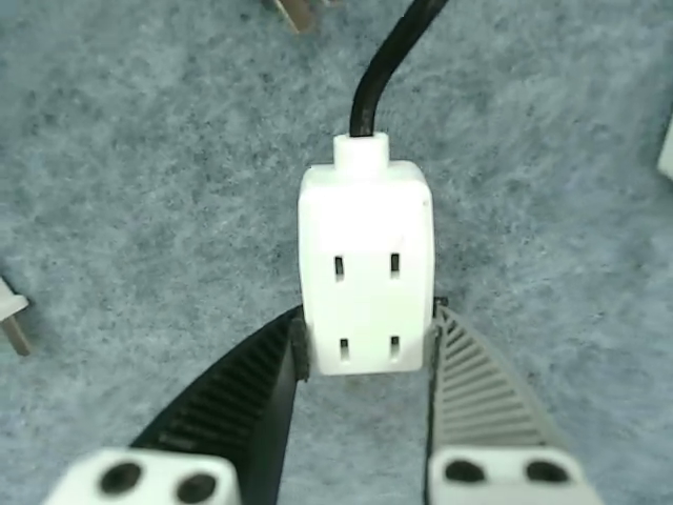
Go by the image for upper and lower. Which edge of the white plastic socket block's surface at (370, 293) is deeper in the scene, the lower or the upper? Lower.
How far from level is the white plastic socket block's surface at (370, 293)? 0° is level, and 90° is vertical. 3°.
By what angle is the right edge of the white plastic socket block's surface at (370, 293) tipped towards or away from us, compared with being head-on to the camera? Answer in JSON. {"direction": "towards", "degrees": 1}
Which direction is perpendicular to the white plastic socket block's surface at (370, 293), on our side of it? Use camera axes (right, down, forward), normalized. x=-0.08, y=0.43, z=-0.90
